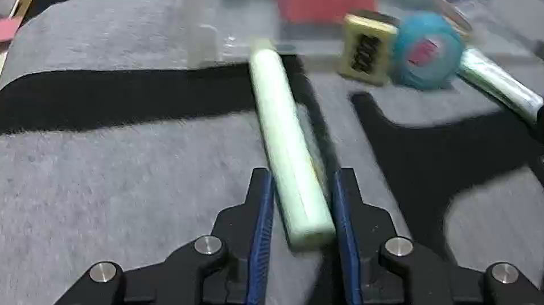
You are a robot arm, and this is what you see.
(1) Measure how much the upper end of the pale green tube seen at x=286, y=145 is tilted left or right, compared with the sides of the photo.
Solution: 15 degrees left
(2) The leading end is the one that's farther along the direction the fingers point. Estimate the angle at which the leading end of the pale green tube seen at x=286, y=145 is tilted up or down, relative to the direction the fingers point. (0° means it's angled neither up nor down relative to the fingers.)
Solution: 28 degrees up
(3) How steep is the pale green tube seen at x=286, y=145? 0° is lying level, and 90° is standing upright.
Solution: 0 degrees
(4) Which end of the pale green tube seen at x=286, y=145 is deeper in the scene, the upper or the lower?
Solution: upper
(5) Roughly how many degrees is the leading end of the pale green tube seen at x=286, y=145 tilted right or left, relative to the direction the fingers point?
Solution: 15 degrees left
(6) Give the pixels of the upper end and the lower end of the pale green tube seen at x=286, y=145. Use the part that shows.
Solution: x=260, y=41 and x=314, y=247
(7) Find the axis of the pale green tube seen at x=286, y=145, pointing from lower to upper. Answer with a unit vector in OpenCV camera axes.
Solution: [-0.17, -0.78, 0.60]
